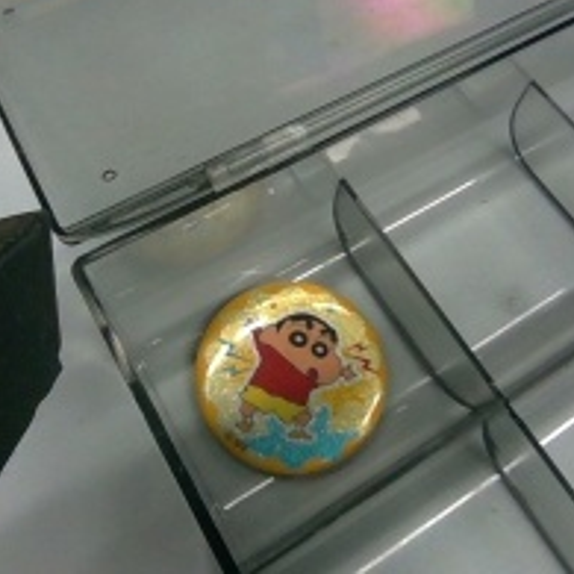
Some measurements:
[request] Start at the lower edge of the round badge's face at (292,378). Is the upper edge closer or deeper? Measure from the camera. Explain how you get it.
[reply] Normal (right, down, forward): x=0.00, y=-0.31, z=-0.95
Result: deeper
